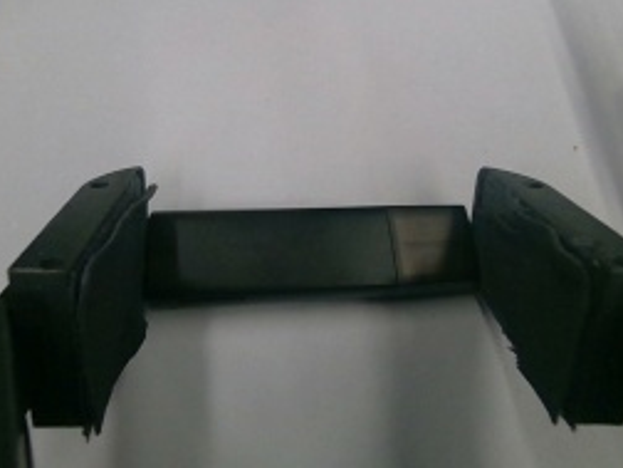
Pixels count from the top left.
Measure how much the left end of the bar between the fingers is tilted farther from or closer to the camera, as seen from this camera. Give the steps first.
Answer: Ends: left column 144, row 257; right column 473, row 251
Axis, right to left (right, down, forward): (-0.99, 0.02, -0.12)
Result: Closer by 7 deg.
